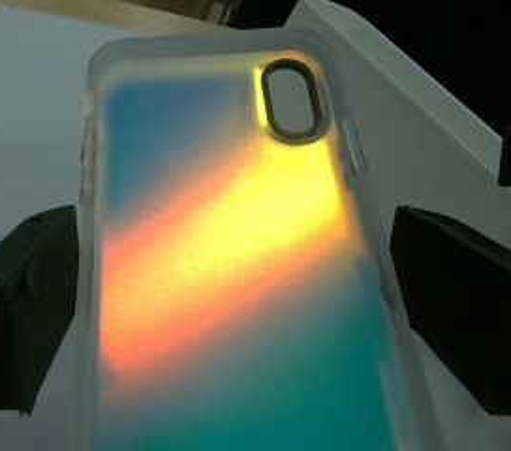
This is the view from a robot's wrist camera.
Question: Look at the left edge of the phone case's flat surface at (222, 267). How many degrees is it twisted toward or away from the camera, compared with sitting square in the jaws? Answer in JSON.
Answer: {"direction": "away", "degrees": 1}

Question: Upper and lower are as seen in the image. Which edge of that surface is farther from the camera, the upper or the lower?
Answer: the upper edge

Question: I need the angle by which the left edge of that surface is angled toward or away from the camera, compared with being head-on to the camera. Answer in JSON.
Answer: {"direction": "toward", "degrees": 3}

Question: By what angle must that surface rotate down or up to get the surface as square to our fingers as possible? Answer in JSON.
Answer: {"turn": "down", "degrees": 44}

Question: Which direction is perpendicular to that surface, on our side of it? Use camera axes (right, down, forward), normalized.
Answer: [0.11, -0.45, -0.89]

